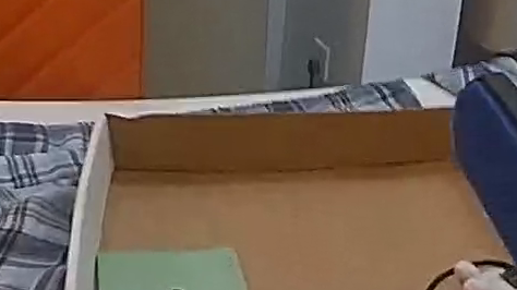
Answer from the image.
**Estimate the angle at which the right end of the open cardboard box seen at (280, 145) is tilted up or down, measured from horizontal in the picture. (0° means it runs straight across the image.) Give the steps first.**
Ends: right (452, 134); left (107, 144)
Result: Up by 2°

